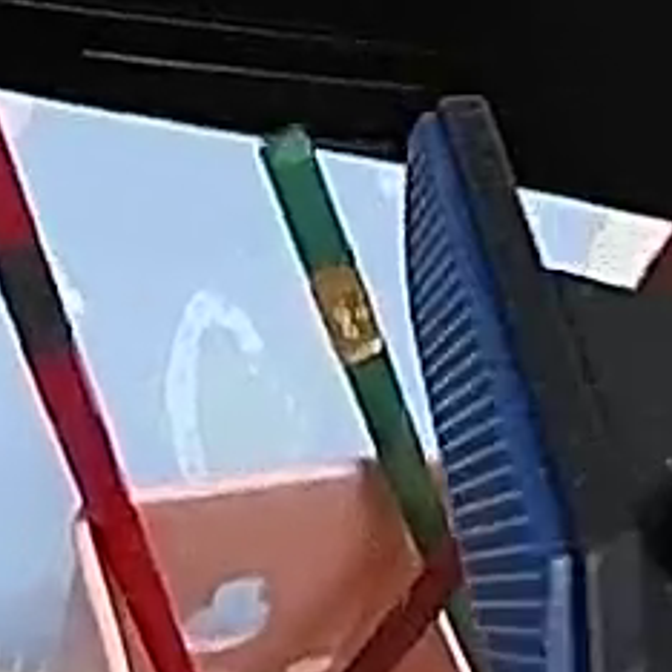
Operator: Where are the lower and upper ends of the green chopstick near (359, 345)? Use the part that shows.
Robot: (440, 557) and (278, 131)
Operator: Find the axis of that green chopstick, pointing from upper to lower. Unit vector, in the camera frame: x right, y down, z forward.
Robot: (0.27, 0.70, 0.66)
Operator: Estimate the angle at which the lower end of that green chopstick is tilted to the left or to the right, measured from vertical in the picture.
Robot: 21° right
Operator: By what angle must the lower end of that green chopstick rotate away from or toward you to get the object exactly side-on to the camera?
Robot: Turn it 42° toward me
